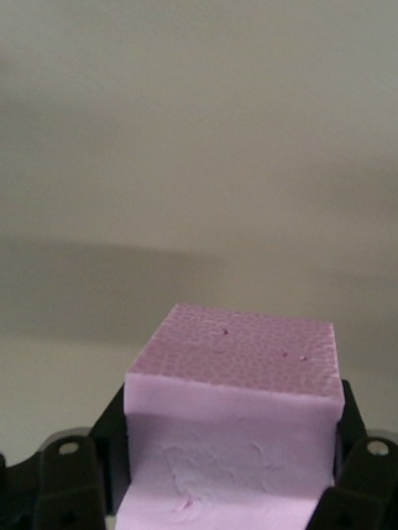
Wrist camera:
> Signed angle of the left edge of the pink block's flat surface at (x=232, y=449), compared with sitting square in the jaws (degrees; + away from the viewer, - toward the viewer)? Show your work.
Normal (right, down, forward): (-0.15, 0.28, -0.95)
Line between the fingertips: (0.99, -0.02, -0.14)
Result: 1
